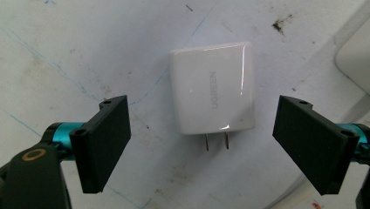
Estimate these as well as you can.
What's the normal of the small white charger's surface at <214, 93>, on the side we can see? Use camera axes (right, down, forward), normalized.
[-0.07, 0.15, -0.99]
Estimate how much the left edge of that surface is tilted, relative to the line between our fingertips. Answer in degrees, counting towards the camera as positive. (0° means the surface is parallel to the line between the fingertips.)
-4
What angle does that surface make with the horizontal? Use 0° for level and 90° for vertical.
1°
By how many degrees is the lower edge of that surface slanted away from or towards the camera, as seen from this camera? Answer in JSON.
{"direction": "away", "degrees": 5}
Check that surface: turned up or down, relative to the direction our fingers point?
up
